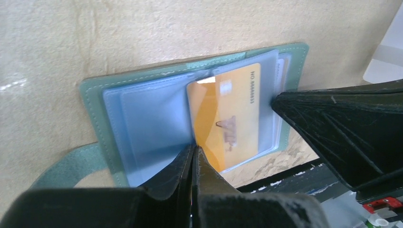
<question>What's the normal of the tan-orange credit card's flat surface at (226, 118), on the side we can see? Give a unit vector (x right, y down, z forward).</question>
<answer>[0.48, 0.44, -0.76]</answer>
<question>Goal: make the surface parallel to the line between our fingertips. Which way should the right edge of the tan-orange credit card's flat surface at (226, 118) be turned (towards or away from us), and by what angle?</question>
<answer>Turn it 29° towards us.</answer>
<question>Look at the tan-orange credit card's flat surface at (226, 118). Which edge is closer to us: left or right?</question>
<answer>The left edge.</answer>
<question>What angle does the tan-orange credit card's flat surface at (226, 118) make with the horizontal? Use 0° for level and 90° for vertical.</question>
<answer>4°.</answer>
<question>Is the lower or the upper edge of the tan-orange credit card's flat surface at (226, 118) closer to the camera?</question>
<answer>The upper edge.</answer>
